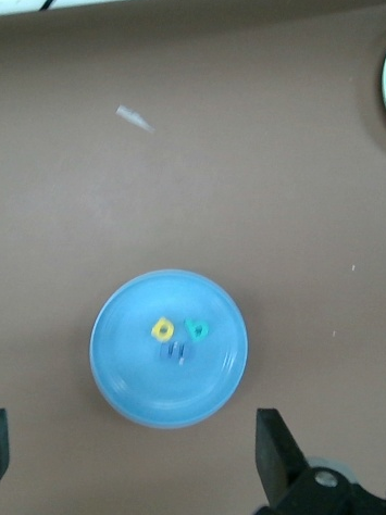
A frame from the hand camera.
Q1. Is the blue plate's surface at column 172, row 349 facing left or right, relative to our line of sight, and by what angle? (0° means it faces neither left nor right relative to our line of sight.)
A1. 7° right

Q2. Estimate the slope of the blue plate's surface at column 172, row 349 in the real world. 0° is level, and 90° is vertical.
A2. 0°

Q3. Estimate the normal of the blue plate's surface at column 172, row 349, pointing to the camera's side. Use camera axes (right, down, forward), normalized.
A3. [0.16, 0.03, -0.99]

